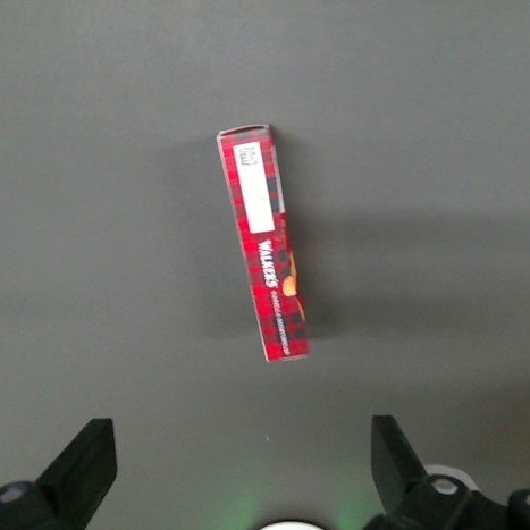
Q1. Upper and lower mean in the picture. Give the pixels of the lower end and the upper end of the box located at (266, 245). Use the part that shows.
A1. (288, 359) and (242, 127)

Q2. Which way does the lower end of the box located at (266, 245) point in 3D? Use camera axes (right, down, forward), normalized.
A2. [0.19, 0.92, 0.33]

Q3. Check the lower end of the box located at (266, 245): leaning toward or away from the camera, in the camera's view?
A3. Away

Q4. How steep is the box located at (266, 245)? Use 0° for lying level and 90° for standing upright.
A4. 0°

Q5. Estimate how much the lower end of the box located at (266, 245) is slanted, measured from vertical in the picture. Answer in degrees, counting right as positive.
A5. 11

